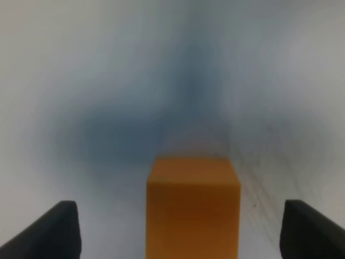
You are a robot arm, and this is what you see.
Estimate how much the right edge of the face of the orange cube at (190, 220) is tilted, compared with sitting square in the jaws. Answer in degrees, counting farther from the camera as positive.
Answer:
-1
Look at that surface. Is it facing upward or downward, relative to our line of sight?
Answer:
Down.
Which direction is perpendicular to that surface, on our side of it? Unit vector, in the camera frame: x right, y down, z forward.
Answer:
(-0.02, 0.15, -0.99)
